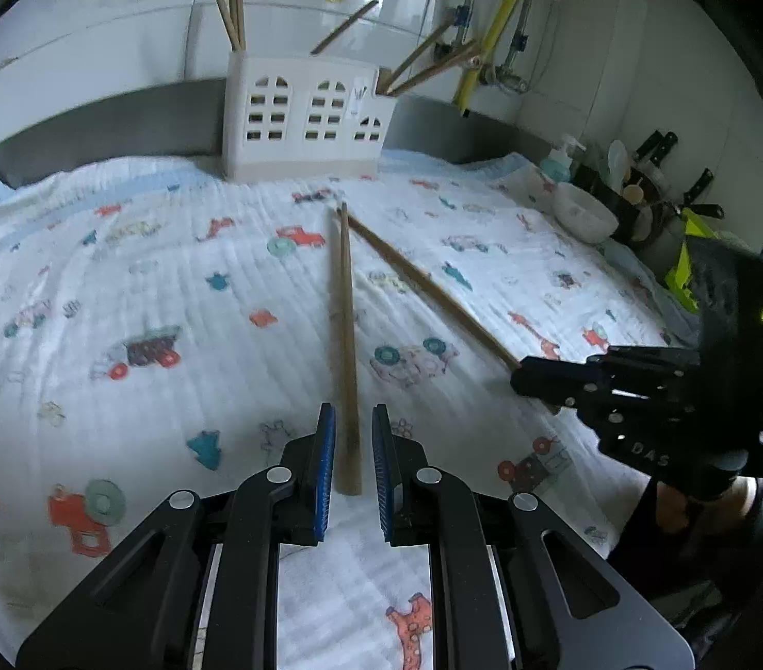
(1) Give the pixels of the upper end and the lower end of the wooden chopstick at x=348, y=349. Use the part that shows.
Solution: x=343, y=202 and x=353, y=495
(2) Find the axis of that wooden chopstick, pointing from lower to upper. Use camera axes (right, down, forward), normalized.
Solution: [-0.09, -0.77, 0.63]
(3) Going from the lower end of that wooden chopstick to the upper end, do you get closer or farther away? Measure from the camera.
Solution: Farther away
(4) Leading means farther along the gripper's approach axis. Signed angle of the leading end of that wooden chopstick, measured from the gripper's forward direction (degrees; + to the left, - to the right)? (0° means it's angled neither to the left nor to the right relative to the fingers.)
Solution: 2
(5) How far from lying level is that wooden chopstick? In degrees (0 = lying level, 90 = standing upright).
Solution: 2°
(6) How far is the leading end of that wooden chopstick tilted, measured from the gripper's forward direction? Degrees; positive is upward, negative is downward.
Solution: 35
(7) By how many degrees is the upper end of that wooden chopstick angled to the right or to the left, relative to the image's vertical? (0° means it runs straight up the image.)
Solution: 2° left
